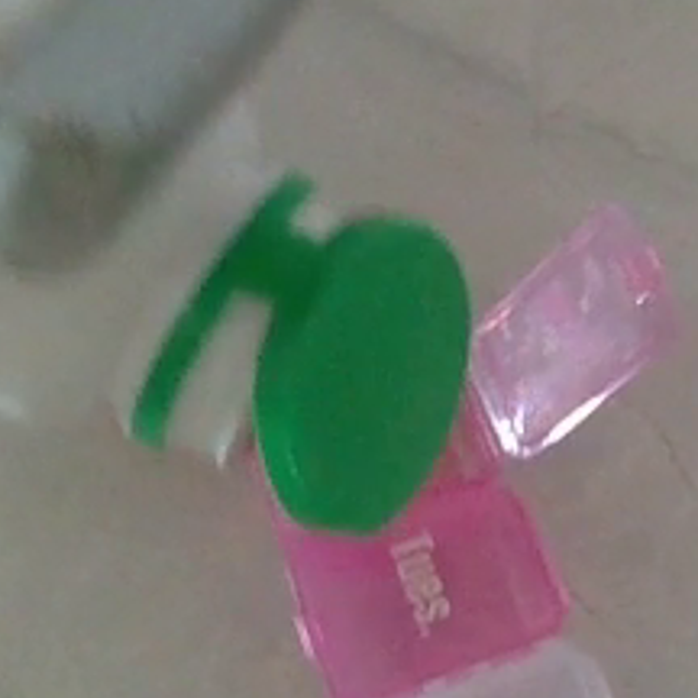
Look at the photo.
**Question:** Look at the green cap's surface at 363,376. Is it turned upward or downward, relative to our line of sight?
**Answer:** Down

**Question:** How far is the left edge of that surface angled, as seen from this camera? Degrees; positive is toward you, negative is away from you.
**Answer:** 50

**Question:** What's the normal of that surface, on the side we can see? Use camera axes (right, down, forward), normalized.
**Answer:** x=0.74, y=0.20, z=-0.64

